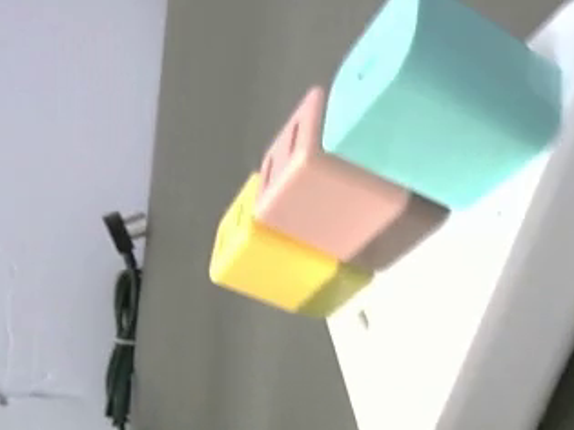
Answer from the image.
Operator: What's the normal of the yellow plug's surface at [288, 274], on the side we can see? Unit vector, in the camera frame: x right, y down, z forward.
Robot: [-0.23, 0.77, -0.59]
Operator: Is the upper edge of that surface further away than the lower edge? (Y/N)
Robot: N
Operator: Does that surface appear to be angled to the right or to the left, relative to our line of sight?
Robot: left
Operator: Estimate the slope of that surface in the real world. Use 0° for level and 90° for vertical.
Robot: 74 deg
